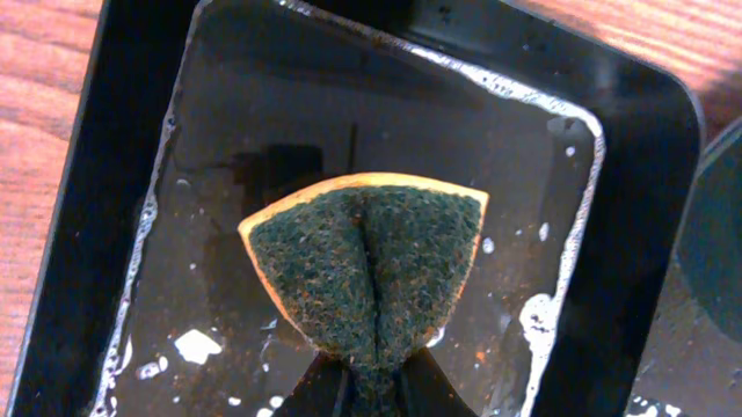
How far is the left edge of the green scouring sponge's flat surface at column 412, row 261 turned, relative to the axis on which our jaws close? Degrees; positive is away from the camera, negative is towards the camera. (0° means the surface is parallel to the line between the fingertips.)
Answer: 0
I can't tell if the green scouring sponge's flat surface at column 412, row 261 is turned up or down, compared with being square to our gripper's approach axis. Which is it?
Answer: up
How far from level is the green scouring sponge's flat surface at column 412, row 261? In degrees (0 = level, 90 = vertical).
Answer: 23°
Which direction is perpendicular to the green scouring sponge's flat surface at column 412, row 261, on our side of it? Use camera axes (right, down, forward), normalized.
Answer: (0.00, -0.22, -0.97)
